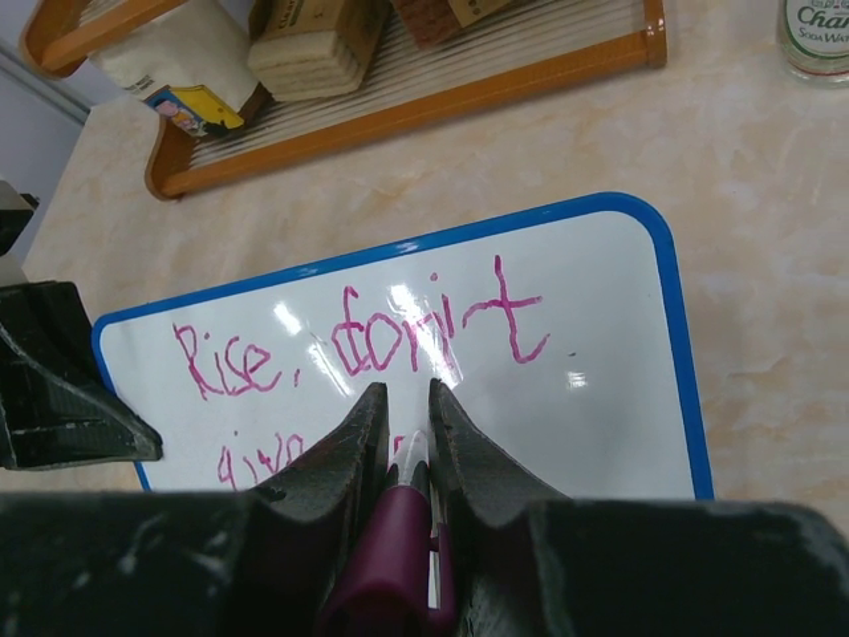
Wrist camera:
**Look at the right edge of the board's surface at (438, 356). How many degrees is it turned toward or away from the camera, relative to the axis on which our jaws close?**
toward the camera by 24 degrees

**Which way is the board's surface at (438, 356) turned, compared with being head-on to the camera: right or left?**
left

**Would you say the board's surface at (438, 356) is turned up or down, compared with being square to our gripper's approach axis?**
up

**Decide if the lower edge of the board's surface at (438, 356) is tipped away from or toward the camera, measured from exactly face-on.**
away from the camera

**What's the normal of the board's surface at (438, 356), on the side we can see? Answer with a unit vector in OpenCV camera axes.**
(-0.40, 0.23, -0.89)

